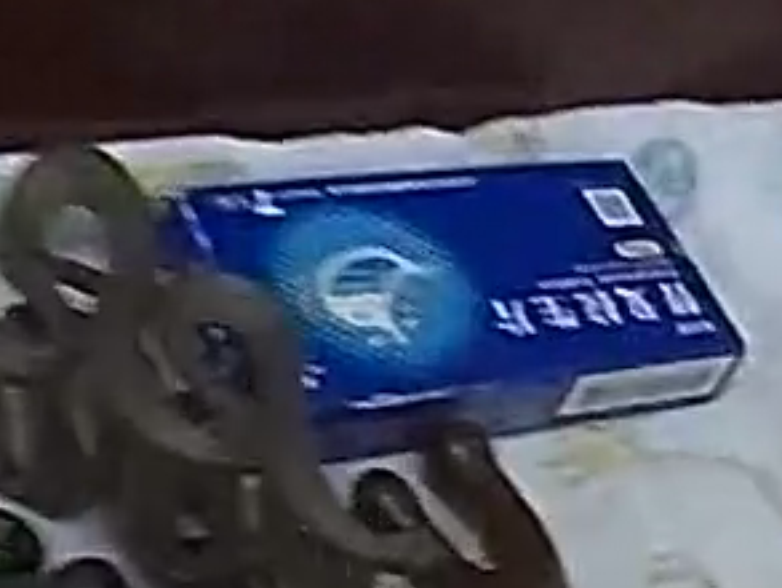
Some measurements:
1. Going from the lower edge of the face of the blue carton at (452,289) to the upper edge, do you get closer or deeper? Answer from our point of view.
deeper
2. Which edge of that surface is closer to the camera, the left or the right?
the left edge
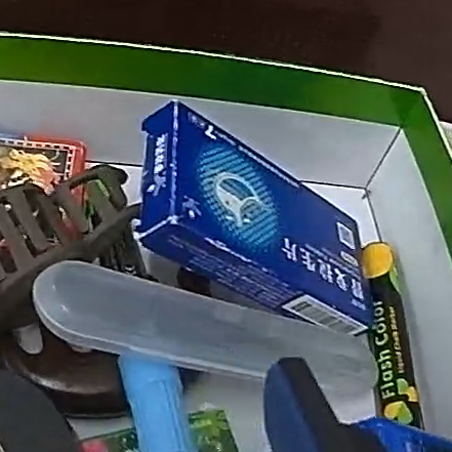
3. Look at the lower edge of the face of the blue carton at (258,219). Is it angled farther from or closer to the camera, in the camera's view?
closer to the camera
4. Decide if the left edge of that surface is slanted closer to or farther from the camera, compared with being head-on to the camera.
closer to the camera
